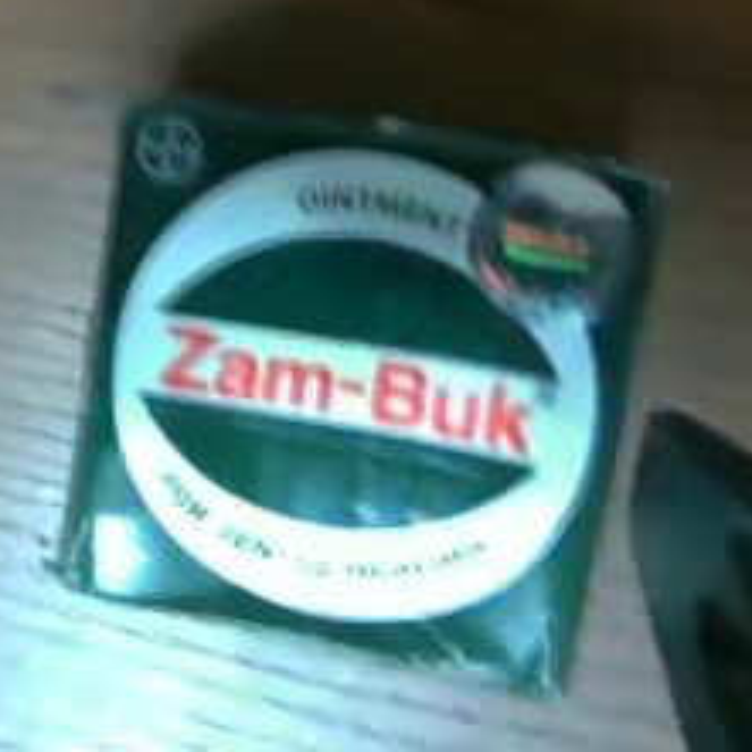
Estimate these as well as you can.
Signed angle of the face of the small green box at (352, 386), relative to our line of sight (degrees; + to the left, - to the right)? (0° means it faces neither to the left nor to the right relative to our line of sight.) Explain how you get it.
Normal (right, down, forward): x=-0.01, y=0.25, z=-0.97
Result: 2

